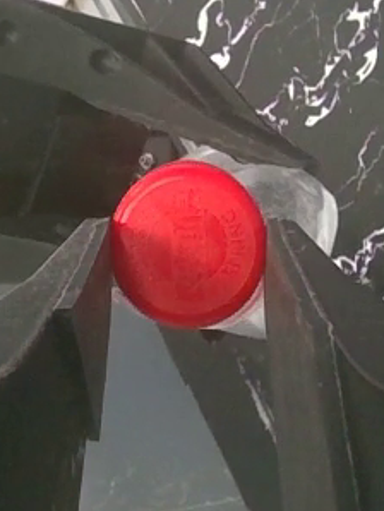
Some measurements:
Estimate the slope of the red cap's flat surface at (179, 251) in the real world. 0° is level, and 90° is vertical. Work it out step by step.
Normal (right, down, forward): x=-0.01, y=0.06, z=-1.00
Up: x=-0.72, y=-0.05, z=-0.69
Result: 46°
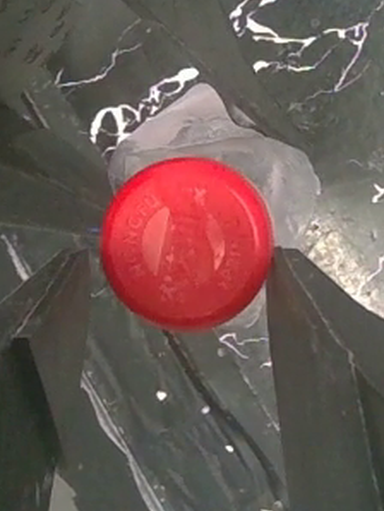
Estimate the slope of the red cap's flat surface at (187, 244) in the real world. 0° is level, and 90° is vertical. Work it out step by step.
Normal (right, down, forward): x=-0.16, y=0.05, z=-0.99
Up: x=-0.36, y=0.13, z=-0.92
Result: 13°
